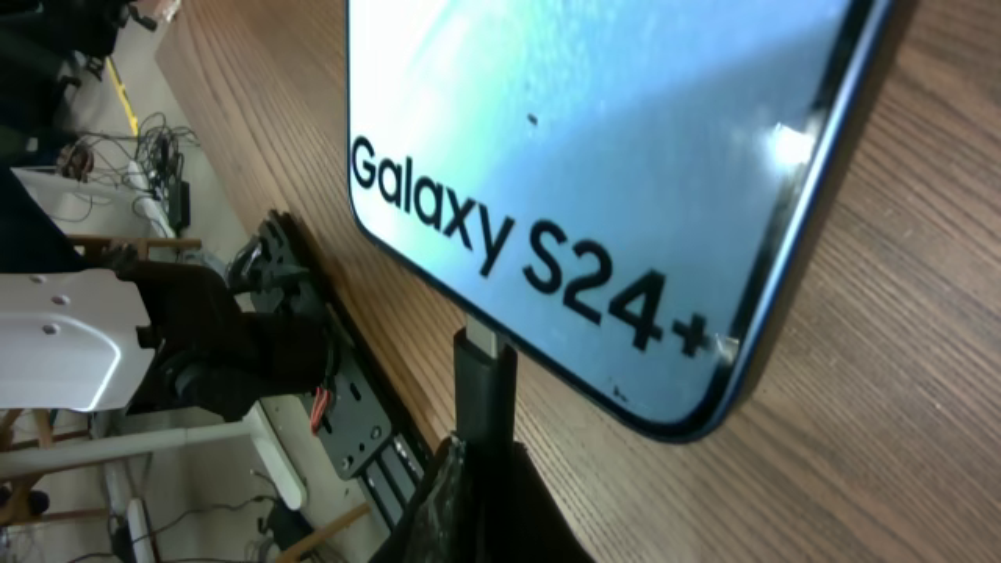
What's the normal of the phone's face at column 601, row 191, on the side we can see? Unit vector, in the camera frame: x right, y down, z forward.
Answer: x=-0.72, y=0.18, z=-0.67
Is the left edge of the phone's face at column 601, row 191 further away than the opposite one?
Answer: yes
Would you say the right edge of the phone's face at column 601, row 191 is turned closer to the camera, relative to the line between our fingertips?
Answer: yes
